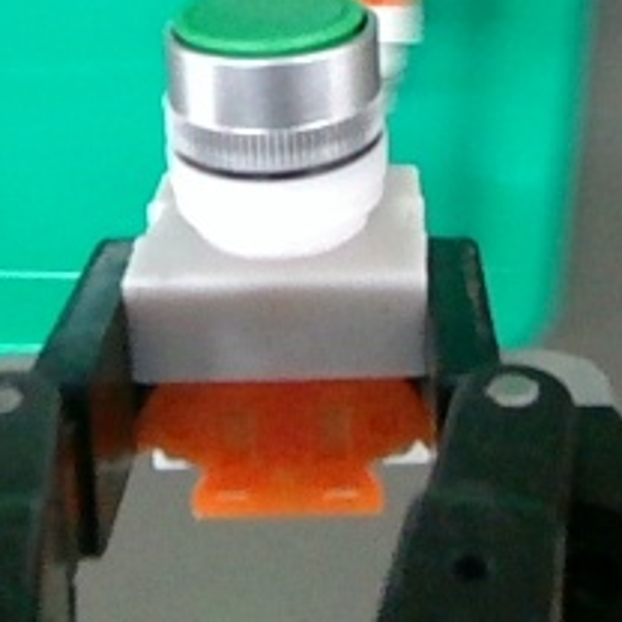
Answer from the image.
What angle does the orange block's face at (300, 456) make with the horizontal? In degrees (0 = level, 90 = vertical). 48 degrees
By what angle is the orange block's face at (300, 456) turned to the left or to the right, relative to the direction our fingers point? 9 degrees left
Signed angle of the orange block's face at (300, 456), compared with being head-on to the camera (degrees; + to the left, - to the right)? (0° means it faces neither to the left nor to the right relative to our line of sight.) 11
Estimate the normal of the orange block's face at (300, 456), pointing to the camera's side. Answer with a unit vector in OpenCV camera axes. x=-0.18, y=-0.13, z=-0.98
